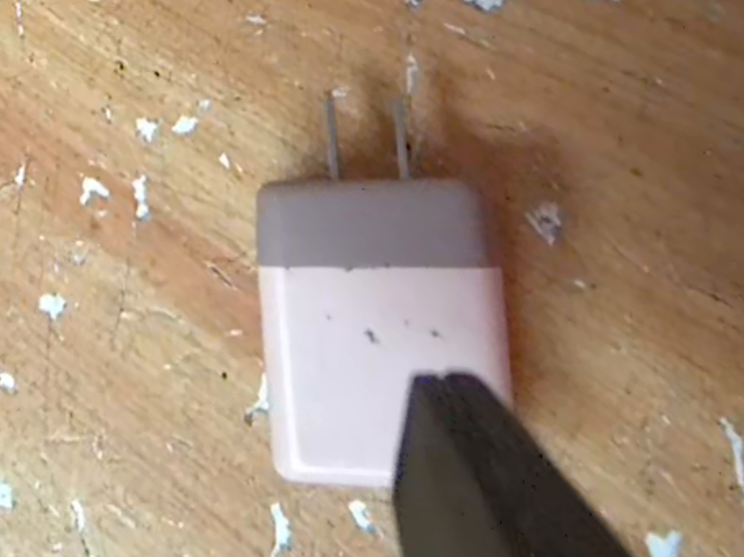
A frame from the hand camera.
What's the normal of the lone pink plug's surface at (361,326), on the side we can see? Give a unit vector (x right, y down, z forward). x=-0.07, y=0.04, z=-1.00
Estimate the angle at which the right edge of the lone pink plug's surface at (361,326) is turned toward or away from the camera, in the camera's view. 5 degrees toward
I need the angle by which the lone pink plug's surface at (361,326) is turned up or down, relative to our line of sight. 4 degrees down
